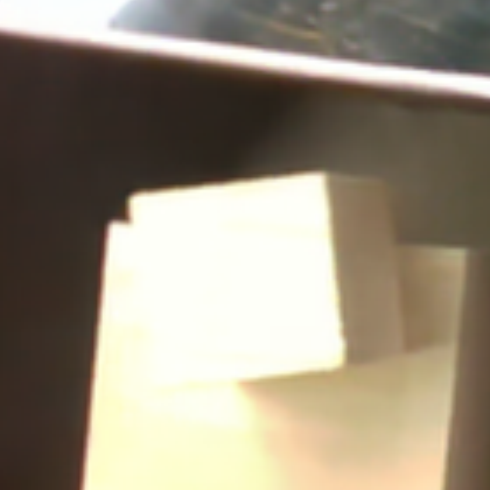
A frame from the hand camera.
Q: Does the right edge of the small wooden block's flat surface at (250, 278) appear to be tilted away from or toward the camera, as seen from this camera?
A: toward
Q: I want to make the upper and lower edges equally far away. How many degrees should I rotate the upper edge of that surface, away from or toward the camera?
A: turn it 1 degree toward the camera
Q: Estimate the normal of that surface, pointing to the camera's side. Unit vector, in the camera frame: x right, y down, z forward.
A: [-0.45, -0.04, -0.89]
